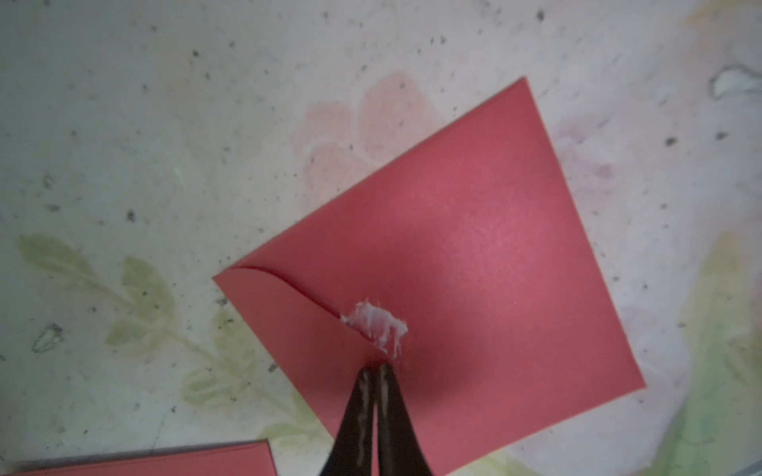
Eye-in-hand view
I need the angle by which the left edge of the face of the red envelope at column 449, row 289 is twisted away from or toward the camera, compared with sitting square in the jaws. 0°.
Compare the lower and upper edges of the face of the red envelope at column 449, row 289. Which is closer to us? Upper.
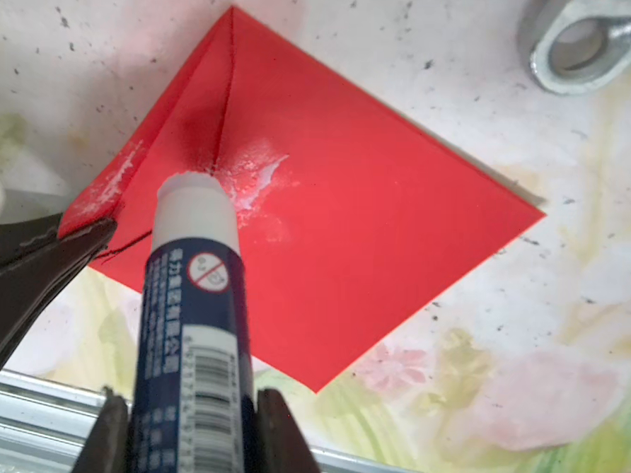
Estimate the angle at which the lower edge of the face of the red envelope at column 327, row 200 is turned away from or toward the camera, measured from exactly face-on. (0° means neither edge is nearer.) Away by 38°.
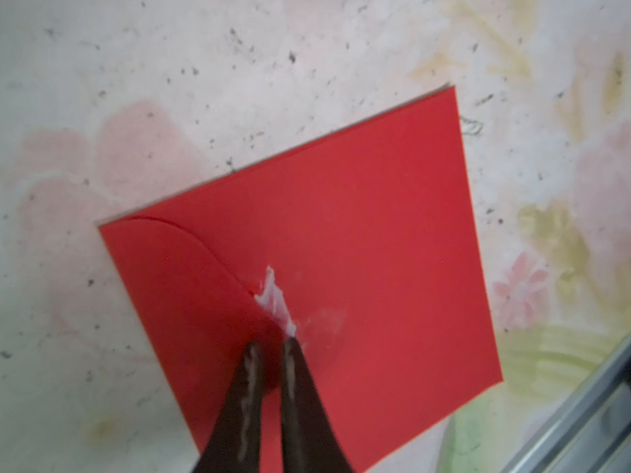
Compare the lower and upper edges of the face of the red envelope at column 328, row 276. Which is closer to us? Upper.
